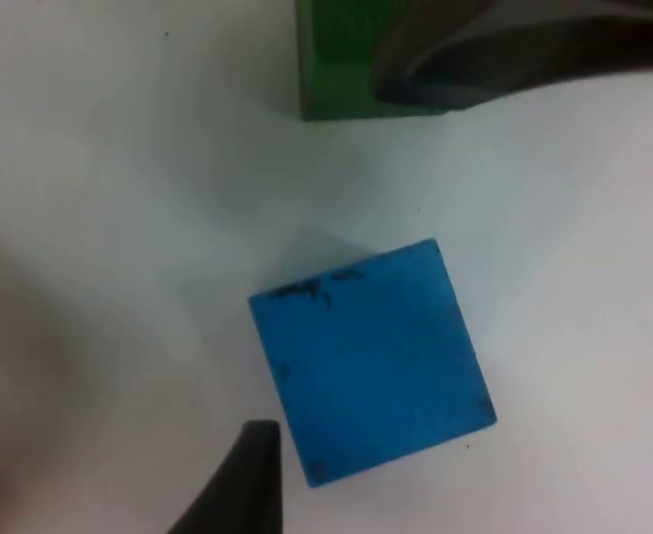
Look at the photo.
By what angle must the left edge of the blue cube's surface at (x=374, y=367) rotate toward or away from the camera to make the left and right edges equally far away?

turn it away from the camera by 9 degrees

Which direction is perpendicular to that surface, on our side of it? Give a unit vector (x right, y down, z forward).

x=0.09, y=-0.08, z=-0.99

